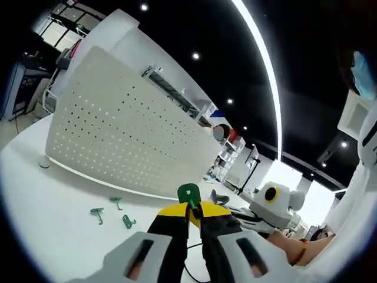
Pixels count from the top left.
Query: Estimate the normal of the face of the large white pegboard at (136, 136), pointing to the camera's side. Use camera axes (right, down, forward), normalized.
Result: [0.56, 0.36, -0.75]
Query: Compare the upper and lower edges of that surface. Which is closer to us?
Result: The upper edge
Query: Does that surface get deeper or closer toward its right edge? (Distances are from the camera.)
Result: Deeper
